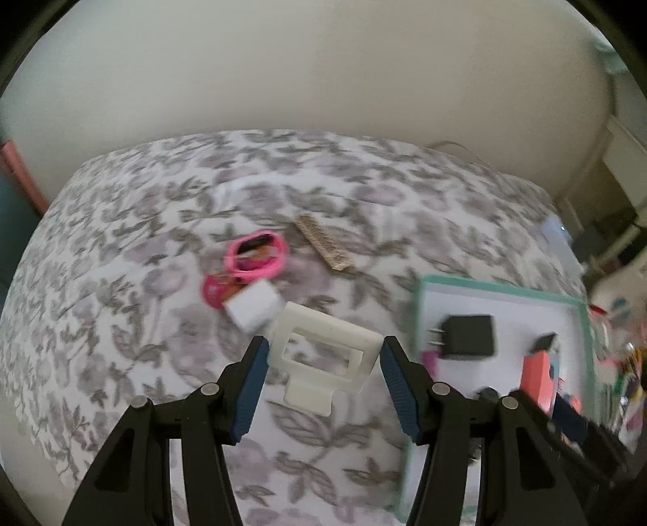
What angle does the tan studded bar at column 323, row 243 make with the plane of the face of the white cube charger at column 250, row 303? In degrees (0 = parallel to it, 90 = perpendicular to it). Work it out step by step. Ends: upper column 299, row 215; lower column 348, row 271
Axis, lower to upper (right, down, forward): x=-0.58, y=-0.70, z=0.42
Other normal: x=0.05, y=-0.49, z=-0.87
Result: 3°.
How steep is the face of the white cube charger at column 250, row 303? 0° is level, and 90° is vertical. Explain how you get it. Normal (right, down, forward): x=0.05, y=-0.49, z=-0.87
Up: x=0.01, y=-0.52, z=-0.86
Result: 3°.
